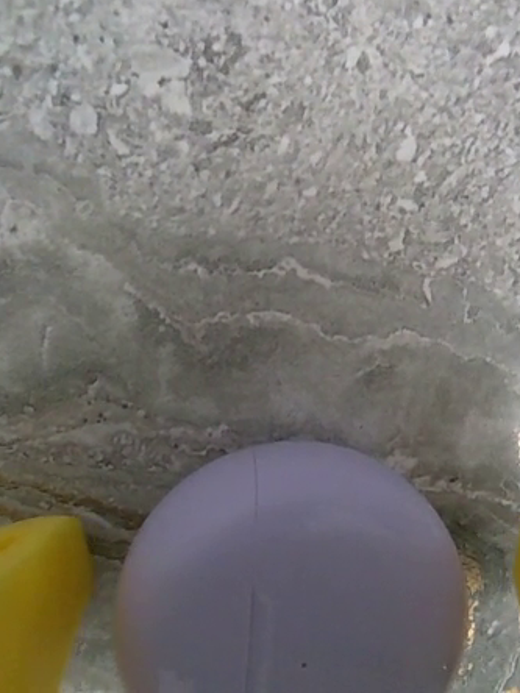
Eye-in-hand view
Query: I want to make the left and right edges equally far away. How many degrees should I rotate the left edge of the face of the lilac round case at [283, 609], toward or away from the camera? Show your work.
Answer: Normal (right, down, forward): (-0.06, 0.00, -1.00)
Result: turn it 2° toward the camera
